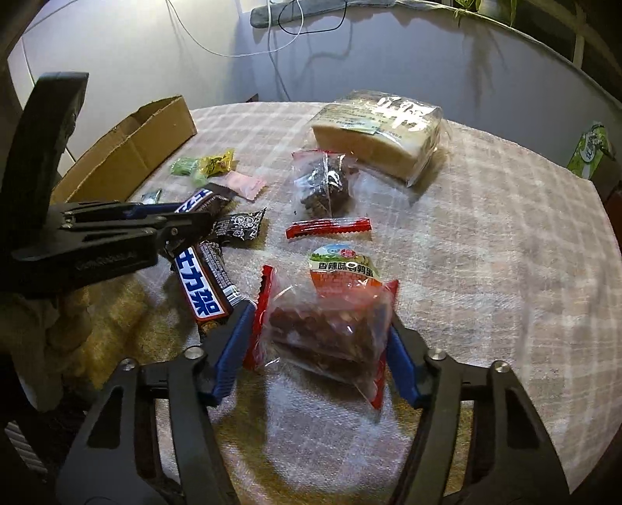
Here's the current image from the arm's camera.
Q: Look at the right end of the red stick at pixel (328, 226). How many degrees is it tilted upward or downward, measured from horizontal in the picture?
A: Up by 4 degrees
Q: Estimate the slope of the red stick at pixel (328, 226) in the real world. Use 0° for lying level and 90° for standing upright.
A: 4 degrees
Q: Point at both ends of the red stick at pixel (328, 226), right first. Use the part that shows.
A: (371, 224) and (285, 229)
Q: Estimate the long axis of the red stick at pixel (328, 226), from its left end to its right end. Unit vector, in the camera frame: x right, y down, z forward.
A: [0.98, -0.05, -0.18]
